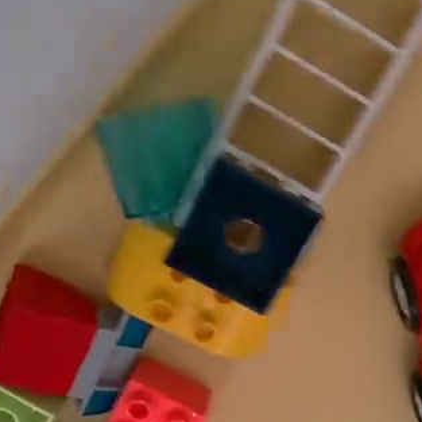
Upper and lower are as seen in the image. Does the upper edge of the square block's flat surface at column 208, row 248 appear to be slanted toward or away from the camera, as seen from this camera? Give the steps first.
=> Normal (right, down, forward): x=-0.14, y=0.18, z=-0.97
Result: Toward
